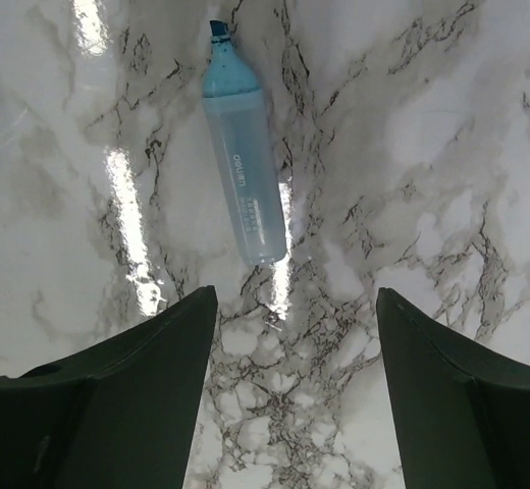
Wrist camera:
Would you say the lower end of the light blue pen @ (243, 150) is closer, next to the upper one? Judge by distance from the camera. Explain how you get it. Ends: lower (265, 264); upper (218, 20)
Axis, upper to lower (right, down, forward): x=0.16, y=0.84, z=0.52
Result: No.
